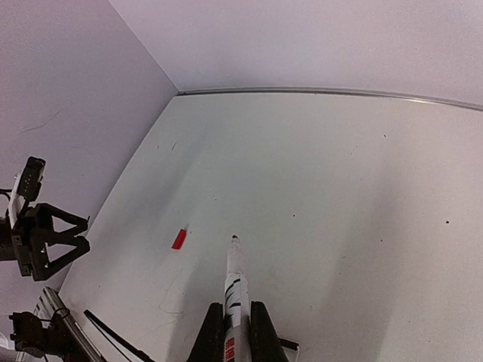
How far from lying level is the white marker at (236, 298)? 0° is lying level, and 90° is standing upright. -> 33 deg
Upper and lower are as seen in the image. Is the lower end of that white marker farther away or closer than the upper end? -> closer
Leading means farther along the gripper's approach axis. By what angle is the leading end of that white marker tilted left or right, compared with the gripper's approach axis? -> left by 1 deg
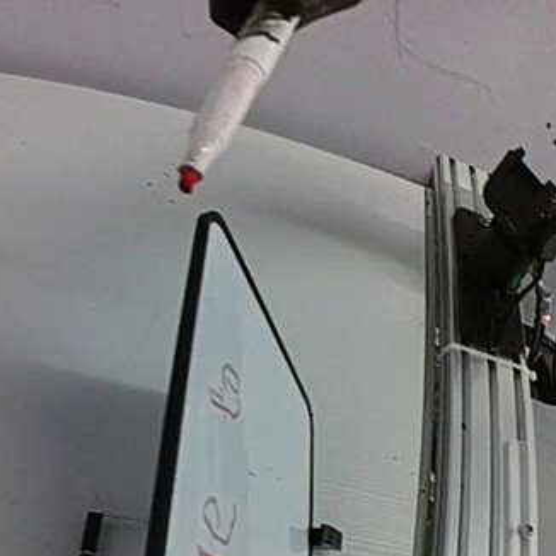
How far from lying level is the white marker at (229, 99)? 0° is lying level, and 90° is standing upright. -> 19 deg
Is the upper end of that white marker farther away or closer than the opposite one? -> farther away
